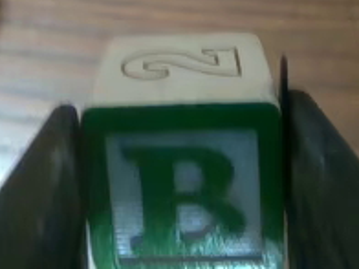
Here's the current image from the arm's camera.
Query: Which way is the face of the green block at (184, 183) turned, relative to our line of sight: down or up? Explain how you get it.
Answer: Normal (right, down, forward): (0.02, 0.51, -0.86)
Result: Down
